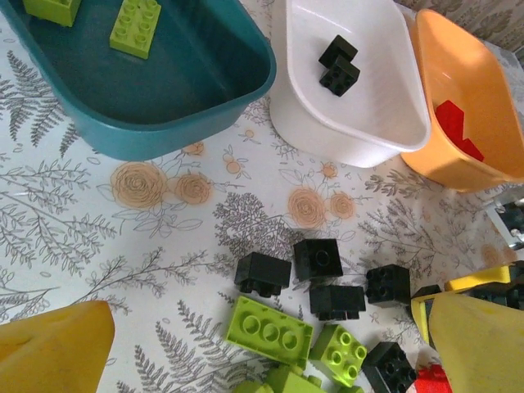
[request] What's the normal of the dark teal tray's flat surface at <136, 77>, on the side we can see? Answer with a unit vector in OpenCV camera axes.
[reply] (0.39, -0.37, -0.84)
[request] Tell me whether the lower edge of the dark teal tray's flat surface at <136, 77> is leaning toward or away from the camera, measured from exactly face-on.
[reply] toward
